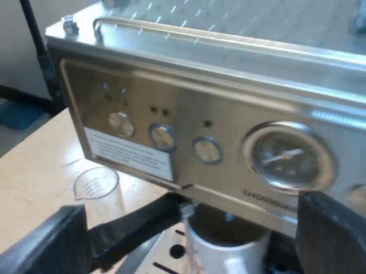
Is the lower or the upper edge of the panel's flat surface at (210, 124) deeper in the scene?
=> Lower.
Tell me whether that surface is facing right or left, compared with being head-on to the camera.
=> Left.
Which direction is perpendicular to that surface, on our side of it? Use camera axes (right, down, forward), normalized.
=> x=-0.46, y=0.56, z=-0.69
